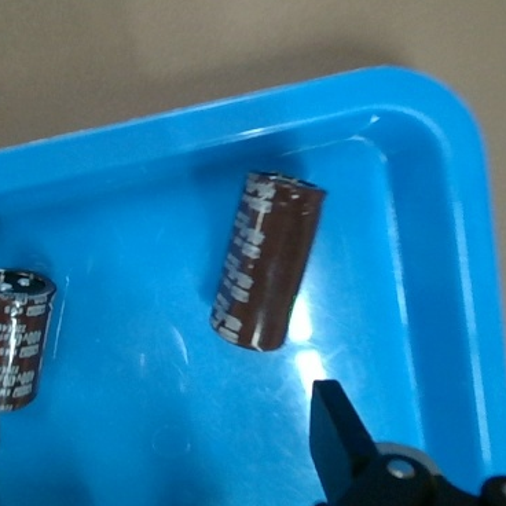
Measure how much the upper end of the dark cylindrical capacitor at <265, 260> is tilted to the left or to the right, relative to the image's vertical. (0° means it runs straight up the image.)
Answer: Right by 16 deg.
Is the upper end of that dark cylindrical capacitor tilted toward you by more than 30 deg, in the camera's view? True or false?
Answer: False.
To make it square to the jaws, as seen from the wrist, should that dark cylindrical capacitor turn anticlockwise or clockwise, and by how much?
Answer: Turn it anticlockwise by 15 deg.
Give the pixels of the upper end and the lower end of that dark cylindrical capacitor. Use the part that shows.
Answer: <288, 176> and <240, 345>
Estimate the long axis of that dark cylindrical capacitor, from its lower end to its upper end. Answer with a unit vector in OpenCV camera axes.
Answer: (0.26, -0.94, -0.22)
